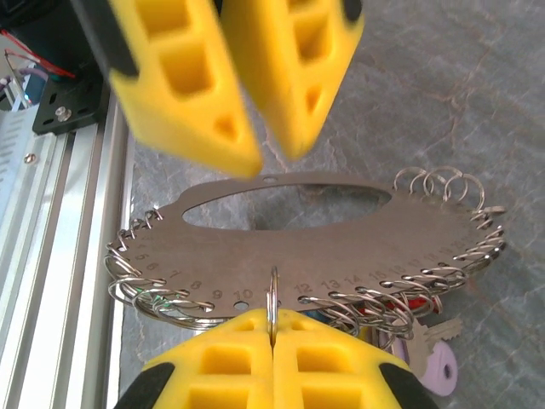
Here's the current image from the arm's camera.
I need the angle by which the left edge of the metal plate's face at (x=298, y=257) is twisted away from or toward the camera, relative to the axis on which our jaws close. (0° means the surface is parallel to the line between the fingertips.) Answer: Toward the camera by 1 degree
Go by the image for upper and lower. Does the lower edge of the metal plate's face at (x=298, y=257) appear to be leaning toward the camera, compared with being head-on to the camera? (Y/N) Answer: Y
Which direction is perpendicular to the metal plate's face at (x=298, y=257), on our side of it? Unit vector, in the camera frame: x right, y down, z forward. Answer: x=0.02, y=-0.92, z=-0.38
